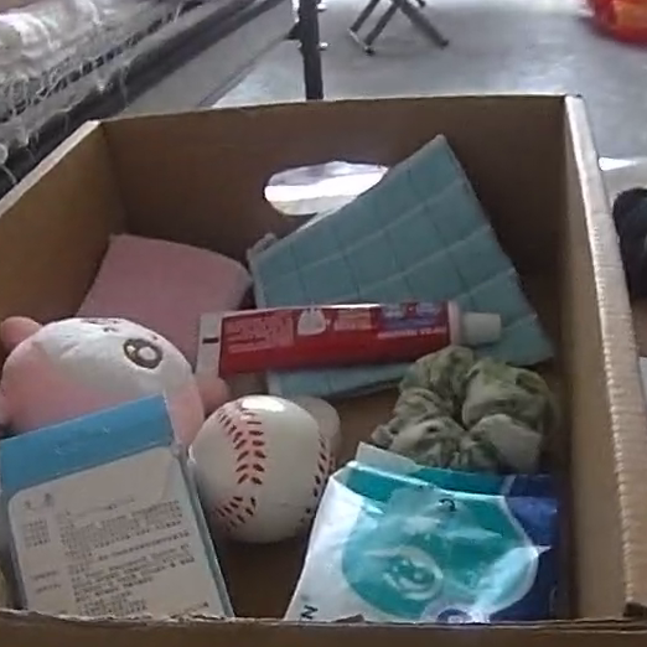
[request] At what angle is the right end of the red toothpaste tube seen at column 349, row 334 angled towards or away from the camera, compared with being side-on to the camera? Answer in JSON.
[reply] {"direction": "towards", "degrees": 5}
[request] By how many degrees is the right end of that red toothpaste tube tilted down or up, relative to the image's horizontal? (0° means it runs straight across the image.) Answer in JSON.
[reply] {"direction": "up", "degrees": 5}
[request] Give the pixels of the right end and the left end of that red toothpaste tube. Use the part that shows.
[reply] column 501, row 322 and column 196, row 348
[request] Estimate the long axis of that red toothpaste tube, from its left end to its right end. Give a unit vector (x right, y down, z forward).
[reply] [0.99, -0.08, -0.11]
